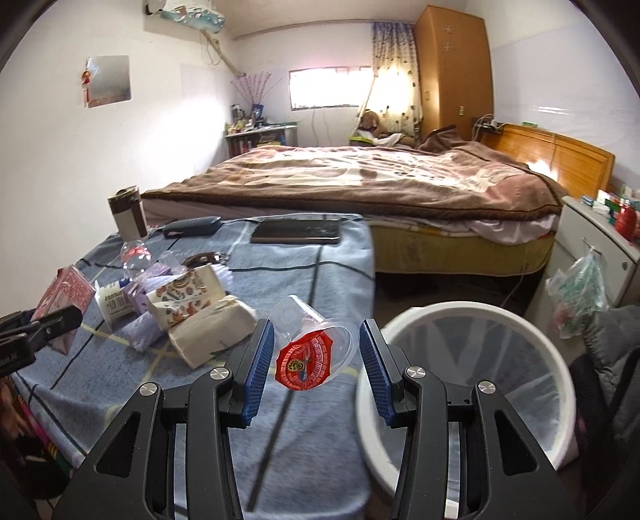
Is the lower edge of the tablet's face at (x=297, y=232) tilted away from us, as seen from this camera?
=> no
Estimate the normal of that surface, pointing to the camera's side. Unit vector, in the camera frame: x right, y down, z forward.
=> x=-0.05, y=-0.82, z=-0.57
